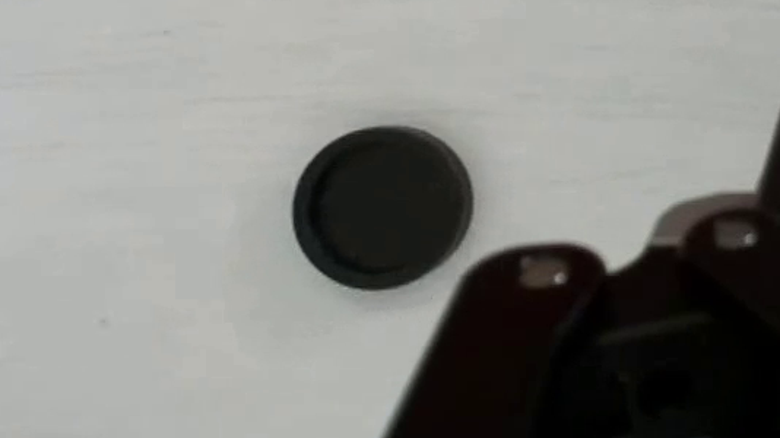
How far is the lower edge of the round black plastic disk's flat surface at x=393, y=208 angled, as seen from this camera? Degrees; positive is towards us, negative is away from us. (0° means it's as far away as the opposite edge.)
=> -6
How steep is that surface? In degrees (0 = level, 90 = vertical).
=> 2°
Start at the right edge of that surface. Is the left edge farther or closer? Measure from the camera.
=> farther
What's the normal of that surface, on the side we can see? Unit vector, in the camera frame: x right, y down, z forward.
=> x=-0.34, y=0.11, z=-0.93
